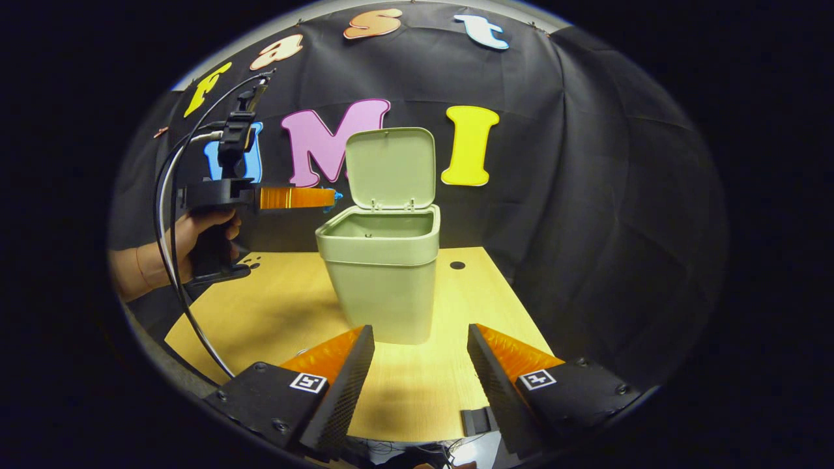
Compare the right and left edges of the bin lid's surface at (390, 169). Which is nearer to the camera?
The right edge
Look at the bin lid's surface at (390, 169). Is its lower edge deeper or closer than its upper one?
Deeper
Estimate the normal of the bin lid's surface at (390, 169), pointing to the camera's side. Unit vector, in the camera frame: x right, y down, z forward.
[-0.14, 0.48, -0.87]
